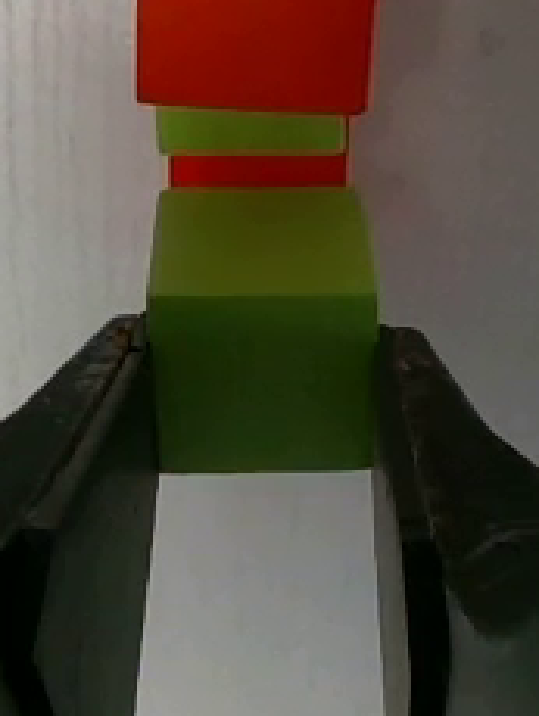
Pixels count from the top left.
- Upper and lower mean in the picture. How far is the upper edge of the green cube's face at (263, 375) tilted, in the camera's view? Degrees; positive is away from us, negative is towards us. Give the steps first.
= Normal (right, down, forward): [-0.01, 0.54, -0.84]
Result: -33
